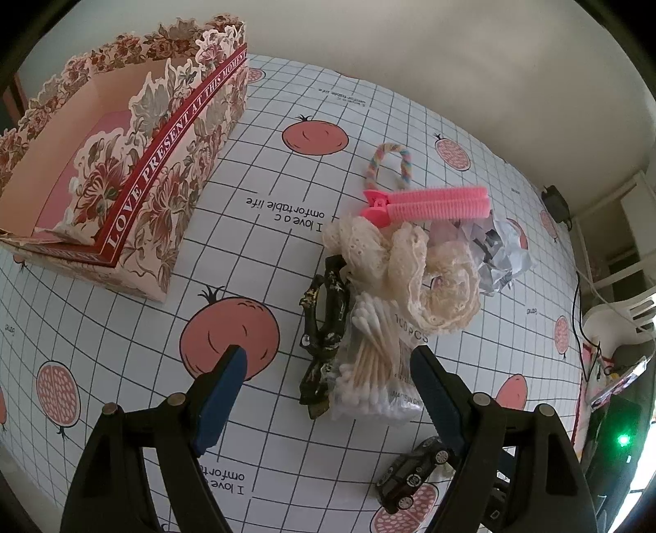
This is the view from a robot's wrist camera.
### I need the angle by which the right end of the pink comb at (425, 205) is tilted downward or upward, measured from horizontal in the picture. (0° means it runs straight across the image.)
3° up.

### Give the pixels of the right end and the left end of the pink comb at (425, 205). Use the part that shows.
(490, 203) and (360, 210)

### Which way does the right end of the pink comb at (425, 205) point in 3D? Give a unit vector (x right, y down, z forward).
(0.89, -0.03, -0.45)

